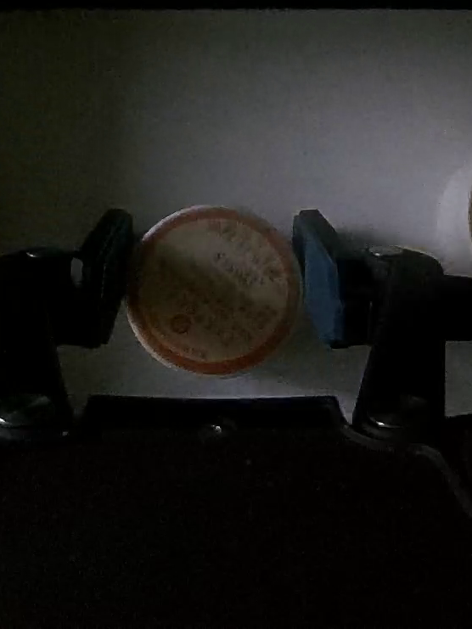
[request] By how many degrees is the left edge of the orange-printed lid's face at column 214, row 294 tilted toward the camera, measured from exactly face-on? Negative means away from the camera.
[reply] -4
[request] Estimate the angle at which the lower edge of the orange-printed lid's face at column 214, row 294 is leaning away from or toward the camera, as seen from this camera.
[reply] away from the camera by 3°
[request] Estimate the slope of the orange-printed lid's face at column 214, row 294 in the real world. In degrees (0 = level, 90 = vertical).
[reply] 3°
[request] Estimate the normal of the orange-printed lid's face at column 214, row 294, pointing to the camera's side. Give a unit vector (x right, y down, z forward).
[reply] x=-0.03, y=0.09, z=-1.00
